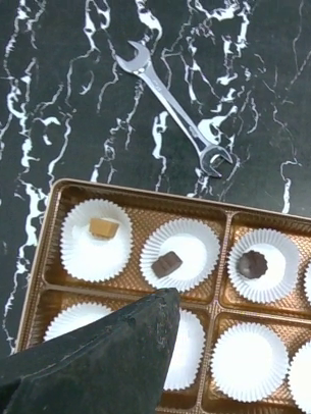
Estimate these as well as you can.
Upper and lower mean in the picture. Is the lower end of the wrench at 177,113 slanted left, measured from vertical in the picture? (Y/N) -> N
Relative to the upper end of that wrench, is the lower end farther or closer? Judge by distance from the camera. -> Closer
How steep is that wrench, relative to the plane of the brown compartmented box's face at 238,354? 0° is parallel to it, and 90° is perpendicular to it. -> 3 degrees
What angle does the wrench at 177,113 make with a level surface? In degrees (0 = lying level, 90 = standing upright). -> 1 degree
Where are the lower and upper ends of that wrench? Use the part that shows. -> 224,173 and 124,45
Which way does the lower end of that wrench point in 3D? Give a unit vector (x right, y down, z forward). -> [0.57, 0.78, -0.25]
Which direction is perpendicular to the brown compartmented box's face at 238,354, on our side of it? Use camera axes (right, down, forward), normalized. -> [-0.20, -0.22, -0.95]
